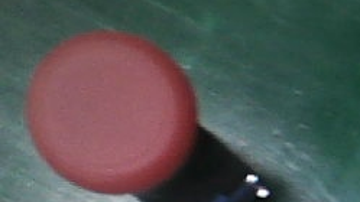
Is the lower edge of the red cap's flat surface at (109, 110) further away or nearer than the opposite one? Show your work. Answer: Normal (right, down, forward): [-0.25, -0.31, -0.92]
Result: nearer
